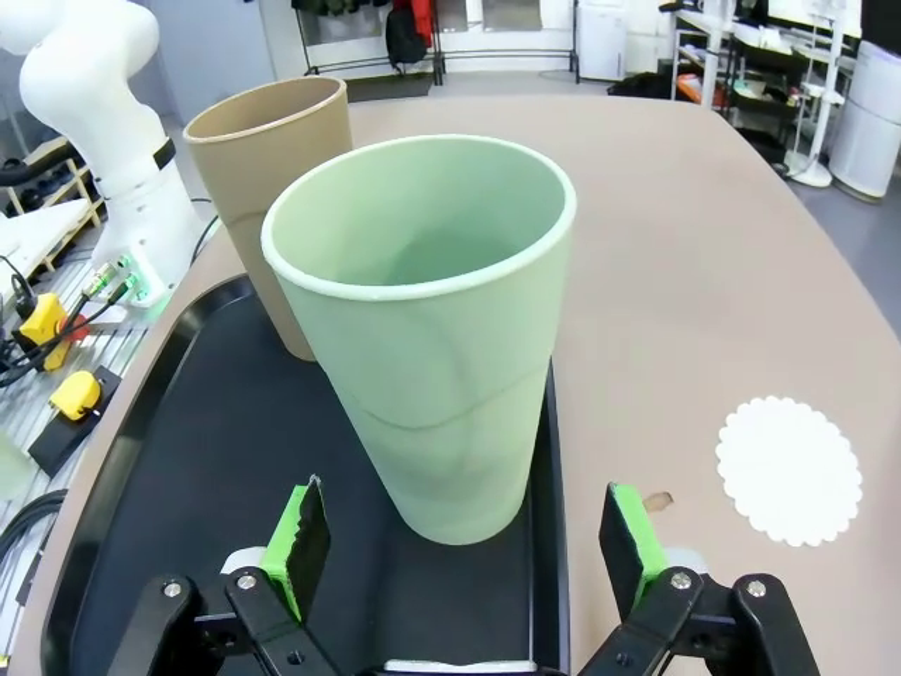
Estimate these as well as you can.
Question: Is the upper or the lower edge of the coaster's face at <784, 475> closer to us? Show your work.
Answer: Normal (right, down, forward): [-0.09, -0.71, -0.70]
Result: lower

